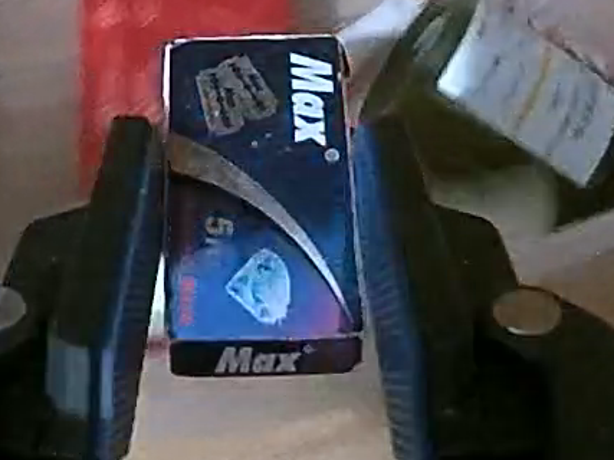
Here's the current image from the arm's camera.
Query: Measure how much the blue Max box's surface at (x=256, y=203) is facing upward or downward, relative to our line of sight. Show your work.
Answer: Normal (right, down, forward): (0.06, -0.32, -0.95)
Result: 20 deg up
